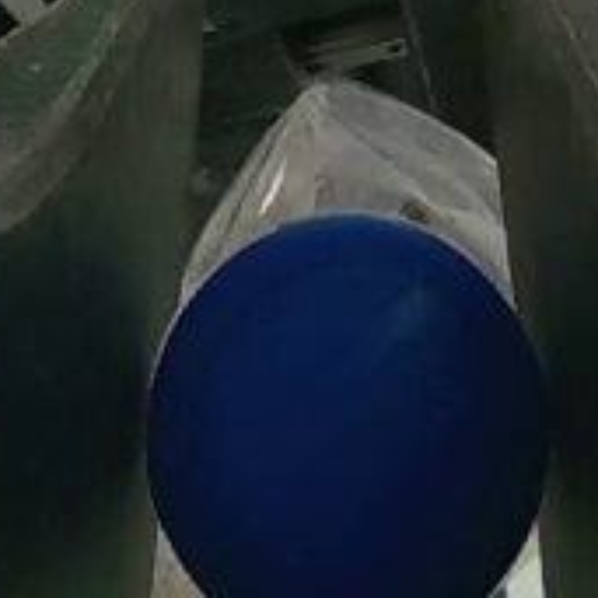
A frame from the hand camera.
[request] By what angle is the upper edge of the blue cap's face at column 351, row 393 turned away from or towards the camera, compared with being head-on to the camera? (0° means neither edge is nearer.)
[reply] away by 2 deg
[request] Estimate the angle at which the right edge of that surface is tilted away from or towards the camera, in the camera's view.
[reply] towards by 3 deg
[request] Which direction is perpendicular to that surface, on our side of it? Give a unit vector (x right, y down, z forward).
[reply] [-0.08, -0.09, -0.99]
